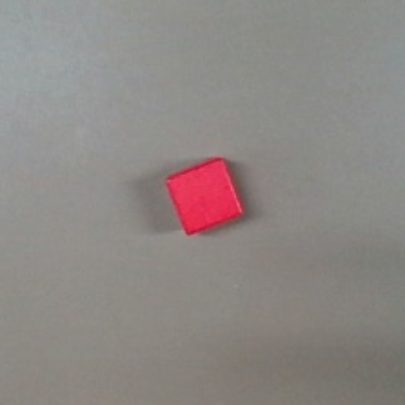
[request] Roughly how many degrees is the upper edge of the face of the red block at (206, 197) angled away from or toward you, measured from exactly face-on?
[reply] 1° away from me.
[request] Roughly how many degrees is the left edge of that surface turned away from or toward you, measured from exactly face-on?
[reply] 1° away from me.
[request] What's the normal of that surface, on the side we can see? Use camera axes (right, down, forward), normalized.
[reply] [-0.03, 0.00, -1.00]
